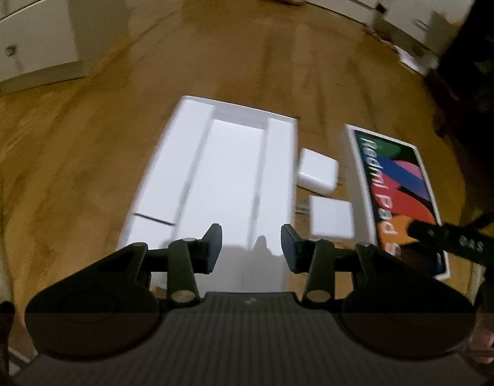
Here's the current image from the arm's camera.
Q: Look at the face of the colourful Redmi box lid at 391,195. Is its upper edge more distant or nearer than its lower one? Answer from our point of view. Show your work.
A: Normal (right, down, forward): x=0.17, y=-0.47, z=-0.87
Result: More distant.
